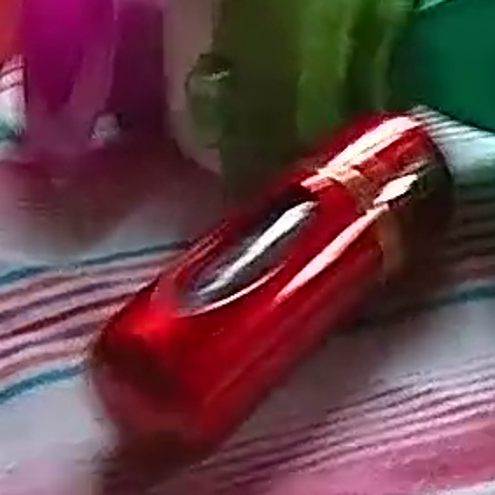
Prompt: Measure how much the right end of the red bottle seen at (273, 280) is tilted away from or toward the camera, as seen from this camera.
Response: 31° away

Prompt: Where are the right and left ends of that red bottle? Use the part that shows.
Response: (436, 144) and (116, 424)

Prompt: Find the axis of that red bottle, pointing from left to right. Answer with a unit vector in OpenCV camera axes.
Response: [0.68, -0.55, 0.49]

